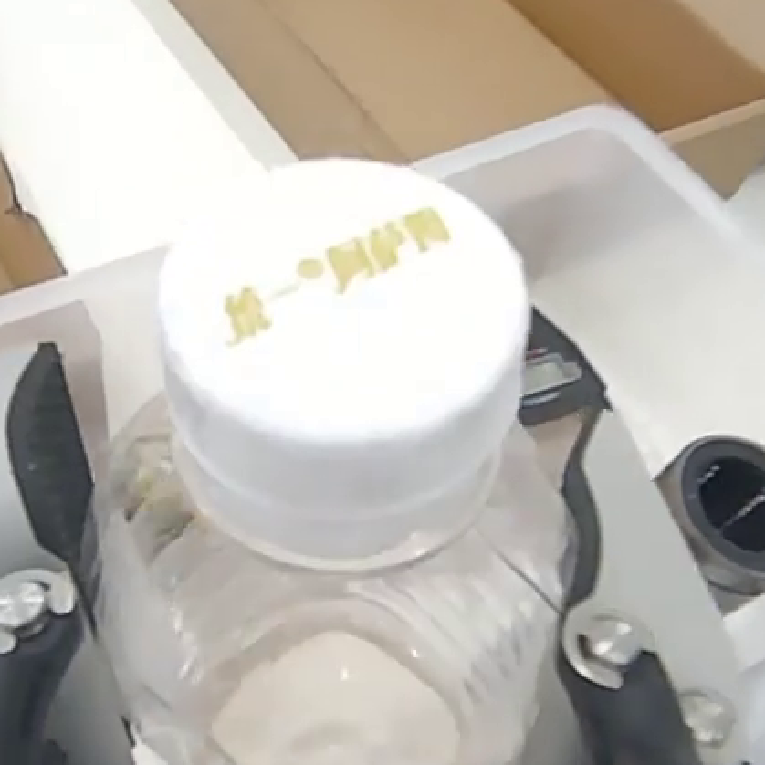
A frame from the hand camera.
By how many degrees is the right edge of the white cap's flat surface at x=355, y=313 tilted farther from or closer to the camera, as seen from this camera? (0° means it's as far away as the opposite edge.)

farther by 2 degrees

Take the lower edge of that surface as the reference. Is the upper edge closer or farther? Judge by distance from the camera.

farther

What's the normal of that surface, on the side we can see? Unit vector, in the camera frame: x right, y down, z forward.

x=0.05, y=-0.54, z=-0.84

